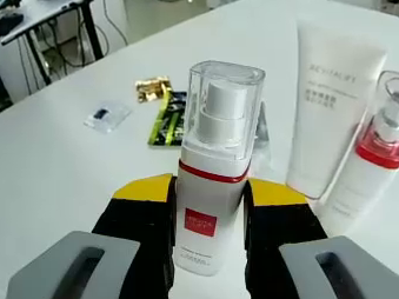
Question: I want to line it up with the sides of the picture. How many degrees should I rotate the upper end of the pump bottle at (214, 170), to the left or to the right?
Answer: Turn it left by 10 degrees.

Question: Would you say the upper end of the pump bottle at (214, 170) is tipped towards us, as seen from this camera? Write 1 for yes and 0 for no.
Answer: 1

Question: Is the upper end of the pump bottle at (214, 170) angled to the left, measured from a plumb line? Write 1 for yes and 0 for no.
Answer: 0

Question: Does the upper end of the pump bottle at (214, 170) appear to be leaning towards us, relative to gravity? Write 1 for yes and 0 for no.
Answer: 0

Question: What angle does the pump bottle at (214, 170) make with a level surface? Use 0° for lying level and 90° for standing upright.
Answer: 67 degrees.

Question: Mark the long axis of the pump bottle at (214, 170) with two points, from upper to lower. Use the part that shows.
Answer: (231, 63) and (193, 274)

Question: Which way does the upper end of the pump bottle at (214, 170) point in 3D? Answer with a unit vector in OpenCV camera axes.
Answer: [0.12, -0.86, -0.50]

